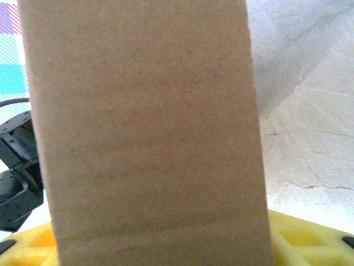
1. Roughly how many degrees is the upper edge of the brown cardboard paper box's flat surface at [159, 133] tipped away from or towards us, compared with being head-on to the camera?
Away from us by 1°.
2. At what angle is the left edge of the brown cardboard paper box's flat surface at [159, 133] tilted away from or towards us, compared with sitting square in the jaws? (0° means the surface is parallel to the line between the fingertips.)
Towards us by 6°.
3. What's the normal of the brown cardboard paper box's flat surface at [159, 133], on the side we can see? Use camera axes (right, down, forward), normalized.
[0.10, -0.03, -1.00]
